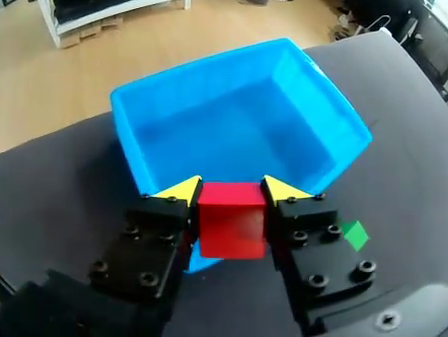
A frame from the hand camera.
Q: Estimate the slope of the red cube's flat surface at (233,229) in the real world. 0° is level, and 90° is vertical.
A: 25°
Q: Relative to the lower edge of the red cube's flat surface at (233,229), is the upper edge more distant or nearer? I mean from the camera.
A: nearer
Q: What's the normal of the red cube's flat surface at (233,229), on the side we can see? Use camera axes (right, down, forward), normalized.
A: x=-0.02, y=0.13, z=-0.99
